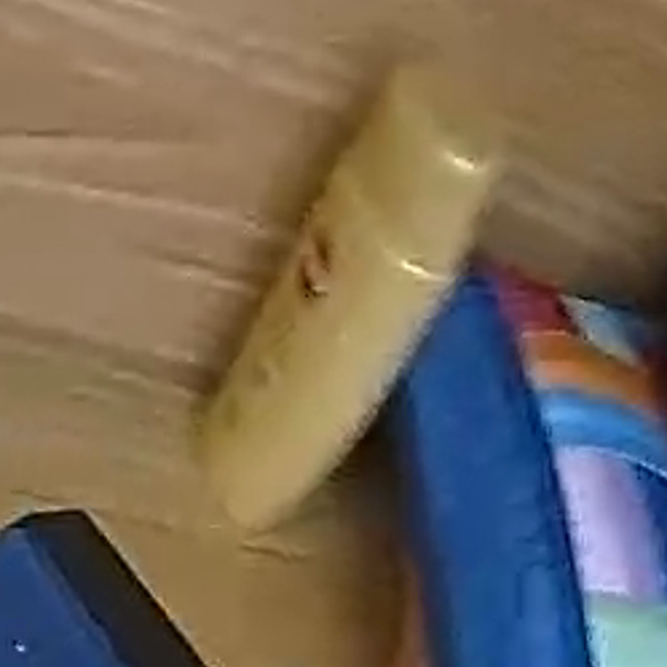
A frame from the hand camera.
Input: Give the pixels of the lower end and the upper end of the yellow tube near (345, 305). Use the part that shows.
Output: (222, 522) and (454, 82)
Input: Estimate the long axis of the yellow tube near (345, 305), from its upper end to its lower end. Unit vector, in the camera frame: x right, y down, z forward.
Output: (-0.43, 0.76, 0.49)
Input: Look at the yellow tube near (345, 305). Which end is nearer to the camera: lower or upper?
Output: upper
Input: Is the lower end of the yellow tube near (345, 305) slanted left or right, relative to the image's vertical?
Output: left
